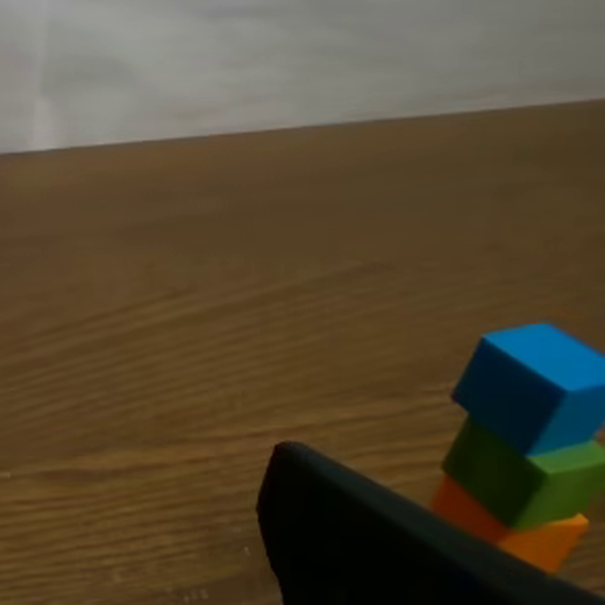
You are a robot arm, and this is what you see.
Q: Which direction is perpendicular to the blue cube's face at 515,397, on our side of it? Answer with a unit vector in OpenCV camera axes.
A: x=-0.72, y=0.15, z=-0.68
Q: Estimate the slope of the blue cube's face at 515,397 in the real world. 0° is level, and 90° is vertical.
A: 88°
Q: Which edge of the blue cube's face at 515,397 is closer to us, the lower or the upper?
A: upper
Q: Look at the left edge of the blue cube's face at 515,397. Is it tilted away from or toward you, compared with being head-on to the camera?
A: away
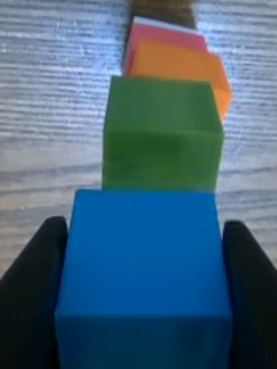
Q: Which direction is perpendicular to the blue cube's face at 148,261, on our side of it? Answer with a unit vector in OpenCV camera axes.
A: x=0.04, y=-0.68, z=-0.73
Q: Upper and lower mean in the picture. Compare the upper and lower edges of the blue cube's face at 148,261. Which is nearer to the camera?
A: lower
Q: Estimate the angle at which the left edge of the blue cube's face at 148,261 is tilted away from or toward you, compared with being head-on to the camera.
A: 4° toward
